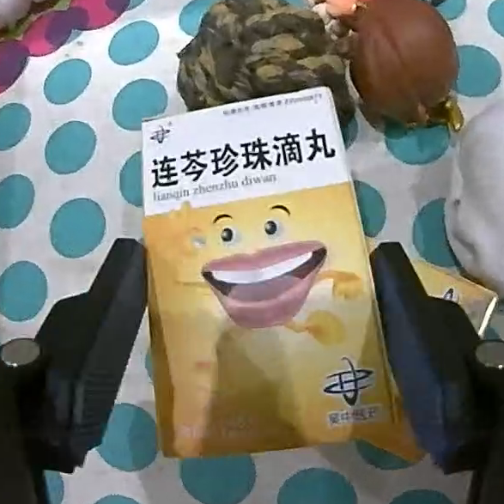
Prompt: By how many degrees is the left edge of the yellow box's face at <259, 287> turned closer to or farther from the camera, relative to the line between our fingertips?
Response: farther from the camera by 9°

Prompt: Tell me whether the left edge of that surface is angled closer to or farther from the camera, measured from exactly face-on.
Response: farther from the camera

